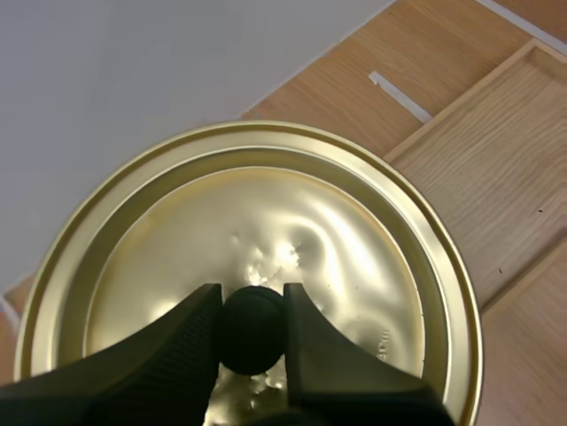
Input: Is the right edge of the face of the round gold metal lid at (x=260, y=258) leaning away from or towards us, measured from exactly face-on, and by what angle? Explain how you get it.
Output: Normal (right, down, forward): [-0.05, -0.17, -0.98]
Result: towards by 7°
